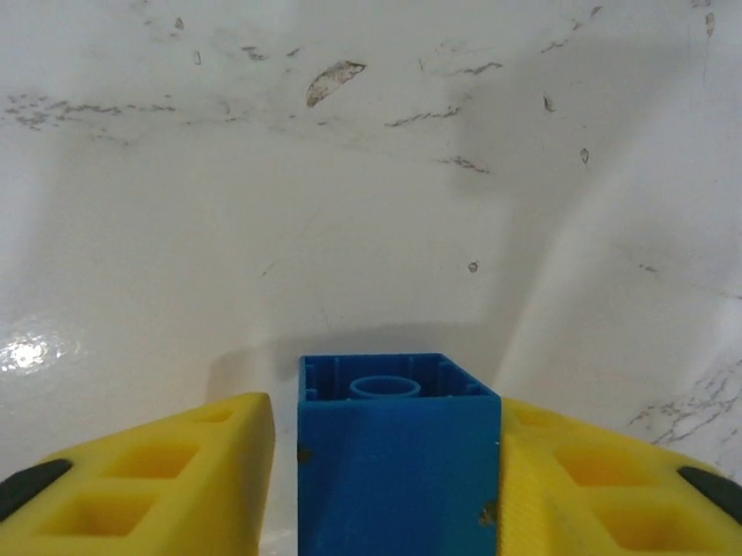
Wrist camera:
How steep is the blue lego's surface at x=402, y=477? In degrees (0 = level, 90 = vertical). 3°
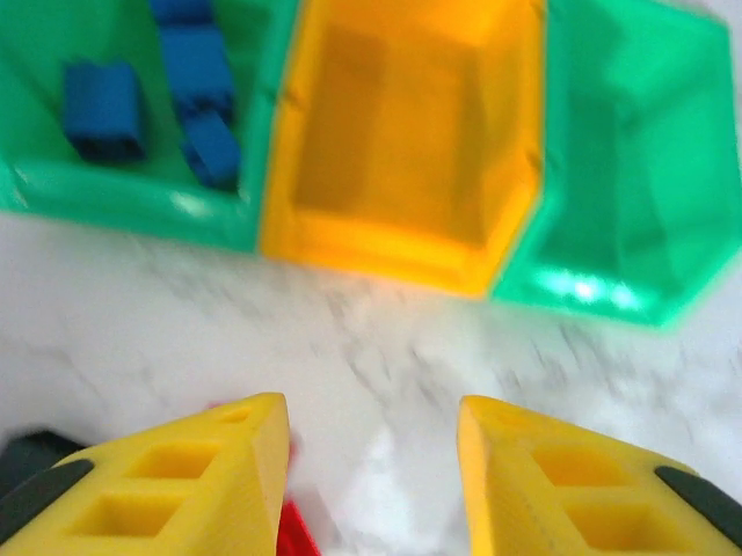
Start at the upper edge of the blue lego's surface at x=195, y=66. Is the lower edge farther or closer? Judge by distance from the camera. closer
